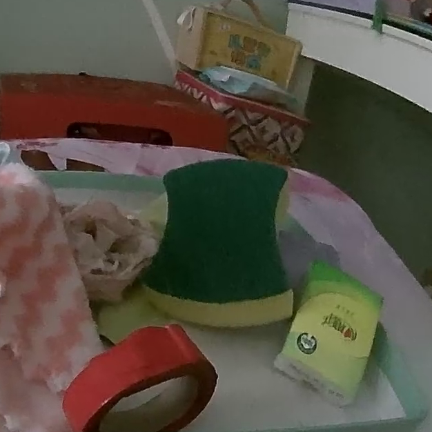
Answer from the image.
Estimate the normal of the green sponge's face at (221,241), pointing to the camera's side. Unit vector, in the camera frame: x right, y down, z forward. x=-0.16, y=-0.65, z=-0.74
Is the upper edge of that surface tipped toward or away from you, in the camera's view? Away.
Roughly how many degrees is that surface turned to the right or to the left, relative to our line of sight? Left by 10°.
